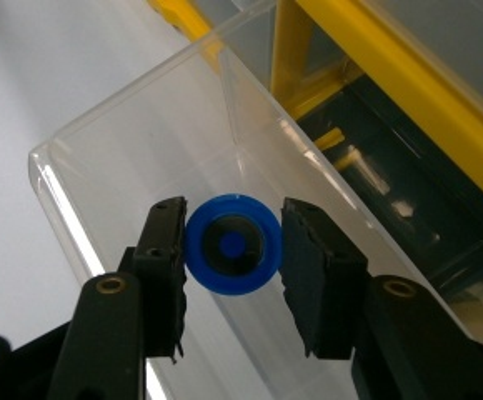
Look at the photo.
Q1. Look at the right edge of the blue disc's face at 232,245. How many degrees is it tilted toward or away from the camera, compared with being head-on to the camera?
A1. 4 degrees away

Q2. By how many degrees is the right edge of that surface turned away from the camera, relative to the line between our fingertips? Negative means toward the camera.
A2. -1

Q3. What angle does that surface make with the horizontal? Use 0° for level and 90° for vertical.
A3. 10 degrees

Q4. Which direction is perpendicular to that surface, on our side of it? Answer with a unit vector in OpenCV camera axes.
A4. x=0.10, y=-0.23, z=-0.97

